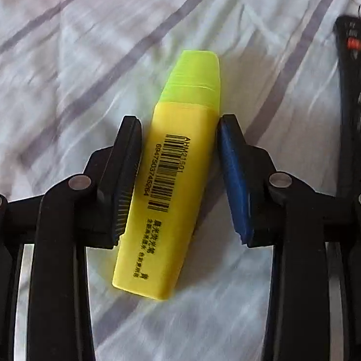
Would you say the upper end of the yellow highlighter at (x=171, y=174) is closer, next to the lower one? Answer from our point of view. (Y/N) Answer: N
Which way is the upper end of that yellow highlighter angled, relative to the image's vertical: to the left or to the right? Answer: To the right.
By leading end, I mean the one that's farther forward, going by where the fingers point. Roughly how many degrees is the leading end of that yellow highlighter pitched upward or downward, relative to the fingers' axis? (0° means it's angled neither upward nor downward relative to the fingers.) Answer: Upward by 40°.
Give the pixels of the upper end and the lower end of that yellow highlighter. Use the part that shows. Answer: (x=199, y=49) and (x=140, y=295)
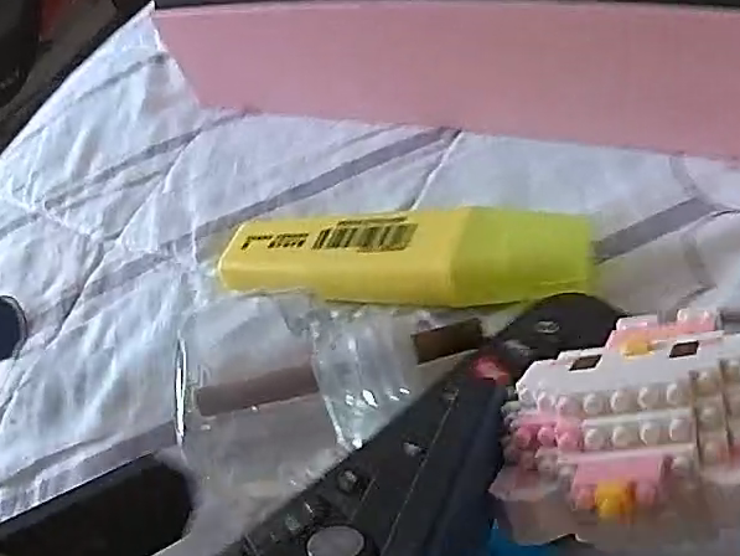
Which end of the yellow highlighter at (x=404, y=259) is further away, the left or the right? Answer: The left end.
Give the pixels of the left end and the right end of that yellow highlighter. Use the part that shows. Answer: (x=217, y=255) and (x=592, y=260)
